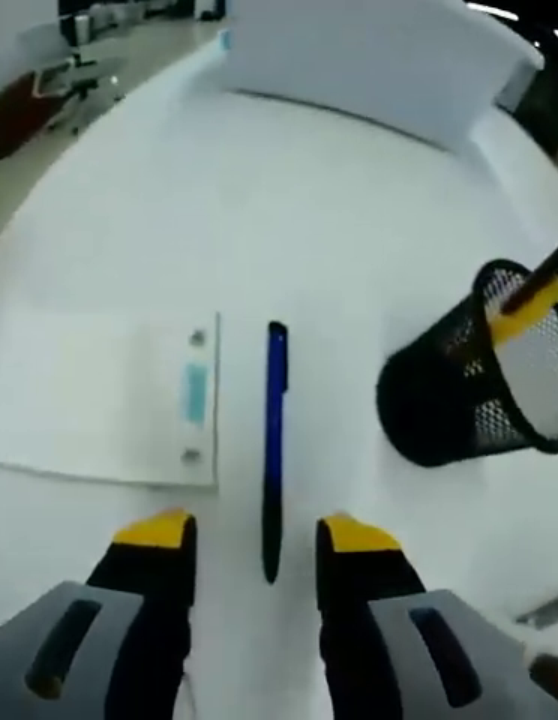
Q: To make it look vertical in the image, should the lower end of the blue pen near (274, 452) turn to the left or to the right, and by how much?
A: turn it 2° right
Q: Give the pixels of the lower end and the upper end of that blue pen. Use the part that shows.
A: (268, 582) and (277, 321)
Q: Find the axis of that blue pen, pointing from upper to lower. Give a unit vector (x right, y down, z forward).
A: (-0.02, 0.92, -0.38)
